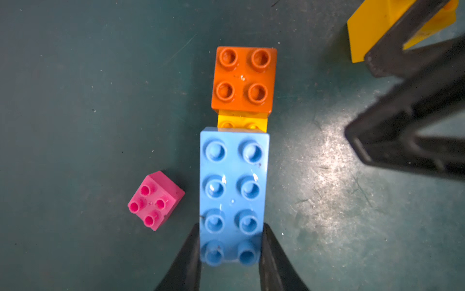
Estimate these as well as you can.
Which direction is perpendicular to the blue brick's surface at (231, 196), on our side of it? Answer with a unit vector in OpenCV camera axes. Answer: [0.01, 0.12, -0.99]
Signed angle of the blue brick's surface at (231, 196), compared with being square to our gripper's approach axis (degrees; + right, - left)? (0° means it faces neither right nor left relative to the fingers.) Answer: 0
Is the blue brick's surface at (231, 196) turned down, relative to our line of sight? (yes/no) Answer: yes
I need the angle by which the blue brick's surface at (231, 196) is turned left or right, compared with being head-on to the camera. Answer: 0°
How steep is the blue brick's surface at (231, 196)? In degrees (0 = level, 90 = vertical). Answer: 8°
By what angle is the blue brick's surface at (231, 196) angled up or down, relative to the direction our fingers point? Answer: 21° up
